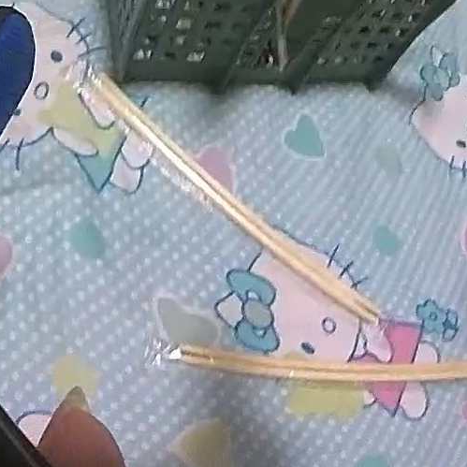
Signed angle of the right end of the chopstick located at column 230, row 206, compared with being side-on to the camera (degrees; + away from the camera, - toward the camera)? 1
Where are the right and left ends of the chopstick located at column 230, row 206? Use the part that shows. column 378, row 320 and column 94, row 75
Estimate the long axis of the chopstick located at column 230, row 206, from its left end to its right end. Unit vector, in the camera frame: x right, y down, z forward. (0.73, 0.68, 0.05)
